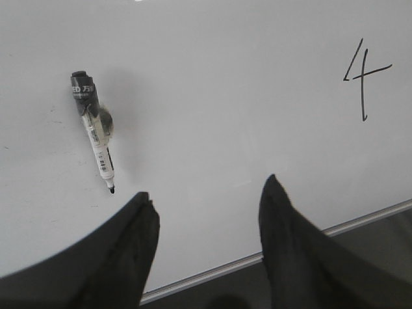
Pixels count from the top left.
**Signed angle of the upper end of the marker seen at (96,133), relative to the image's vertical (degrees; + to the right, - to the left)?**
-16

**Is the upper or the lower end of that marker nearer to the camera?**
The upper end

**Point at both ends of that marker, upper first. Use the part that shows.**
(78,71) and (113,192)

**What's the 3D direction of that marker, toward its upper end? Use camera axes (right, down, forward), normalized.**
(-0.09, -0.86, -0.51)

